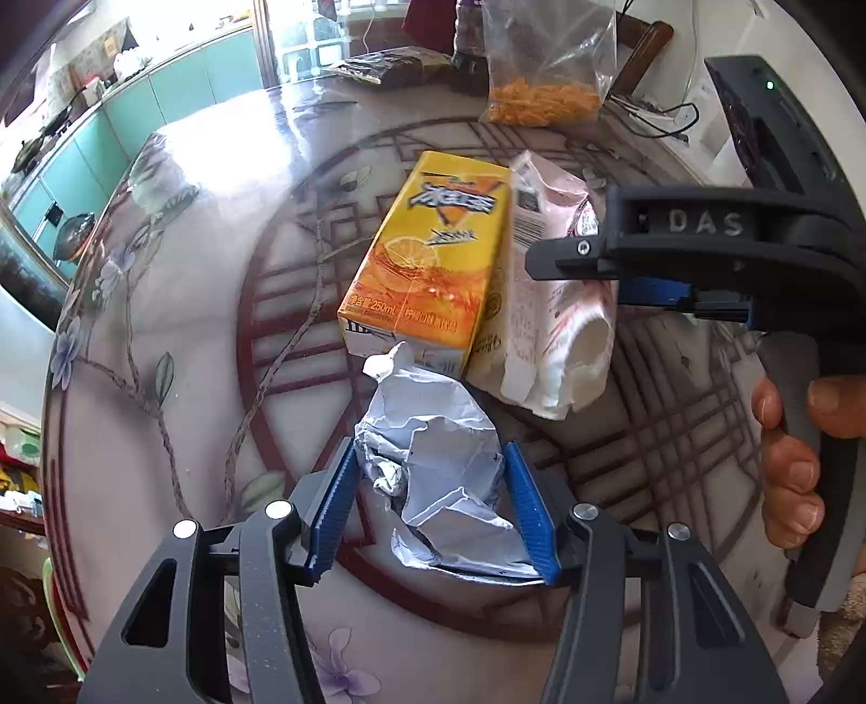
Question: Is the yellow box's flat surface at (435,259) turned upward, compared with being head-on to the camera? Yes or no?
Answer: yes

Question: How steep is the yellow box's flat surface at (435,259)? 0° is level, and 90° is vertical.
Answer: 3 degrees

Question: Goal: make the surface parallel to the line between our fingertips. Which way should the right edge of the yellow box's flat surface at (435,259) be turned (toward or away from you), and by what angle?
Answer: 0 degrees

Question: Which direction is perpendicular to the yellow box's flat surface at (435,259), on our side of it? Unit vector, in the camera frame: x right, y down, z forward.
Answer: x=0.02, y=-0.40, z=-0.92

